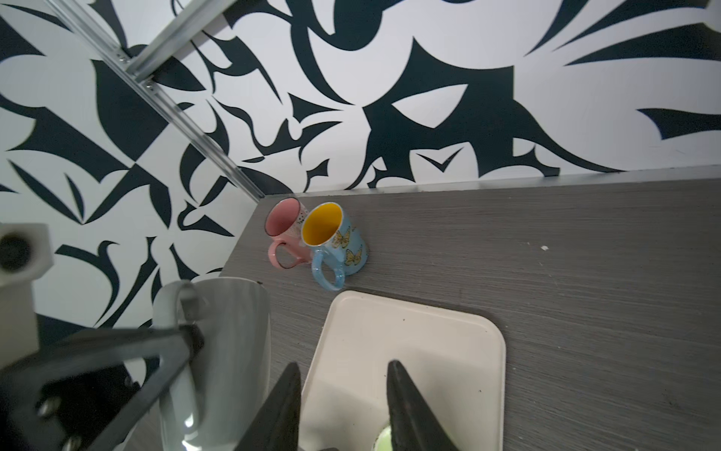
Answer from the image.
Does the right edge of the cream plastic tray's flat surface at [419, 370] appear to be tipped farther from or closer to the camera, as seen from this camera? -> closer to the camera
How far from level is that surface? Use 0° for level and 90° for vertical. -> 1 deg
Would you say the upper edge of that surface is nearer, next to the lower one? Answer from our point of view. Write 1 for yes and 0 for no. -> 0
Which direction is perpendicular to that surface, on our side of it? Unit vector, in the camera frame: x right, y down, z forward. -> [-0.42, -0.55, -0.73]
